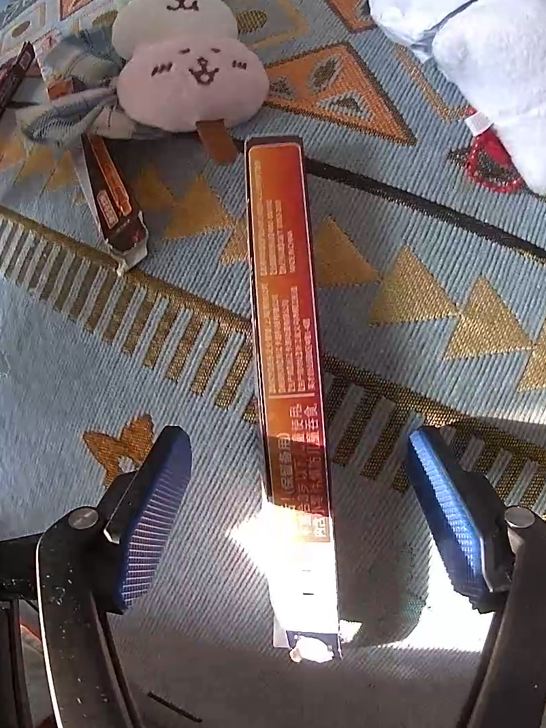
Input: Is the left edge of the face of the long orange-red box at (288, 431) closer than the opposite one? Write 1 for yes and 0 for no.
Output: 0
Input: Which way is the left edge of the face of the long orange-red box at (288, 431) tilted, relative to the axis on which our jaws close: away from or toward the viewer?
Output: Away from the viewer
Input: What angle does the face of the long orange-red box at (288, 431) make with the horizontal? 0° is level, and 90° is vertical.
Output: 3 degrees
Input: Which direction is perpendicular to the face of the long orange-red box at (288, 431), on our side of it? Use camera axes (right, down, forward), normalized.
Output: x=-0.21, y=-0.02, z=-0.98
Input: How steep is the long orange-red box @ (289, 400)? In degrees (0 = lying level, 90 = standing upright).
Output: 0 degrees
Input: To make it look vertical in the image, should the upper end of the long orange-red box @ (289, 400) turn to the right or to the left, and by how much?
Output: Turn it 5 degrees to the right
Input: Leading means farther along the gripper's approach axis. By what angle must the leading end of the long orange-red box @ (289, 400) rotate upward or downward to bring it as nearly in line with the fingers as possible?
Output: Turn it 68 degrees downward
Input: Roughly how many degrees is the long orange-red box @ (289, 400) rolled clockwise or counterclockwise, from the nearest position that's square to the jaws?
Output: 5 degrees counterclockwise
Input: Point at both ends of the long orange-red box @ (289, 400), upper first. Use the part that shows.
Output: (270, 136) and (311, 661)
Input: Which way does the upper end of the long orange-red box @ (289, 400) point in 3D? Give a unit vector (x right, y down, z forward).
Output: x=-0.07, y=-1.00, z=0.03
